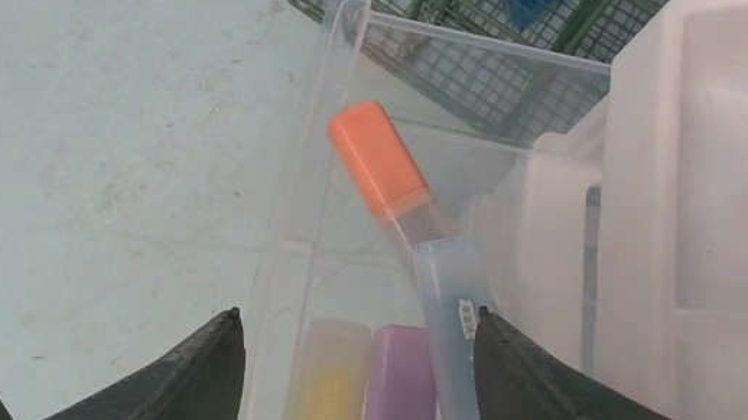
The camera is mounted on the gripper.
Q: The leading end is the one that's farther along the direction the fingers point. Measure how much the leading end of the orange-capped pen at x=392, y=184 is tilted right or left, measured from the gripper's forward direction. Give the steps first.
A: Ends: upper x=346, y=107; lower x=438, y=259
Axis, lower to upper (right, down, forward): (-0.49, -0.84, 0.23)
Fingers: (-0.01, -0.73, 0.68)
Result: Left by 32 degrees.
